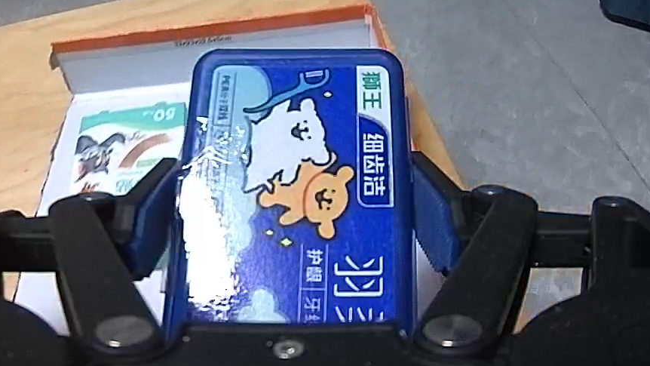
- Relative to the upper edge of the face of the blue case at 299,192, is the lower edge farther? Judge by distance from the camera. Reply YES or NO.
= NO
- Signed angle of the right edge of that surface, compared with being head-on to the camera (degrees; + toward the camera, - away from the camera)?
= 2
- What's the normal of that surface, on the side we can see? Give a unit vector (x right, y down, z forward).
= x=0.01, y=-0.35, z=-0.94
